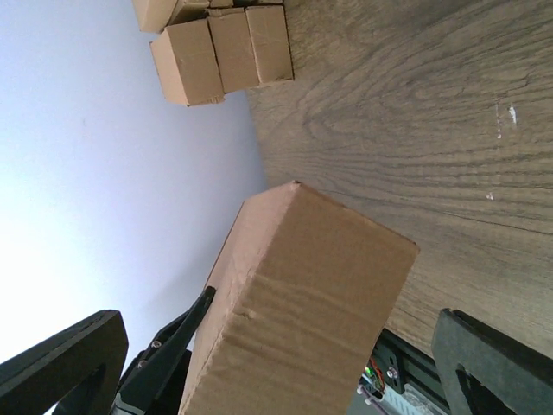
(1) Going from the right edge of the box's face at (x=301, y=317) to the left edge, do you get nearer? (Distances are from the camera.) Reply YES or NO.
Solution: YES
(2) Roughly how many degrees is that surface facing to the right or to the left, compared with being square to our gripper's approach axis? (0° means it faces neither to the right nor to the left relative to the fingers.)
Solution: 10° right.
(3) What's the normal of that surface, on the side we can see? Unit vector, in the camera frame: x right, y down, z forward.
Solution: (0.15, 0.05, -0.99)
